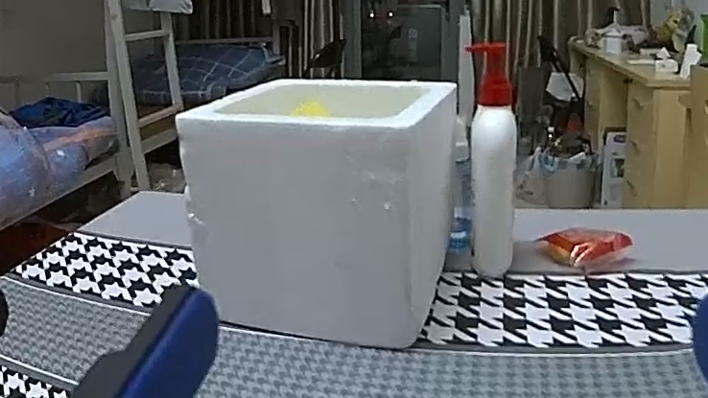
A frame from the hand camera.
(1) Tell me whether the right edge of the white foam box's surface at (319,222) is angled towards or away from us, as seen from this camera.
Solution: Towards.
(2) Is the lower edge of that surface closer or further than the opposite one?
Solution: Further.
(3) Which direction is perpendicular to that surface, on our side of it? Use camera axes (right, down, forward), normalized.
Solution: x=-0.32, y=0.33, z=-0.89
